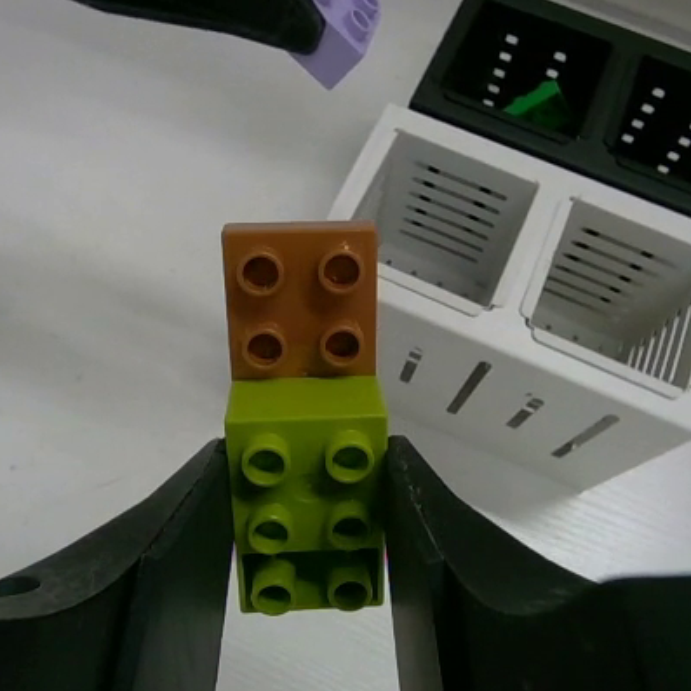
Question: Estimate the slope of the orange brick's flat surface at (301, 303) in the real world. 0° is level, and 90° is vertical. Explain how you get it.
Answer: Normal (right, down, forward): x=0.05, y=0.25, z=-0.97
Up: x=0.07, y=-0.39, z=-0.92
Result: 38 deg

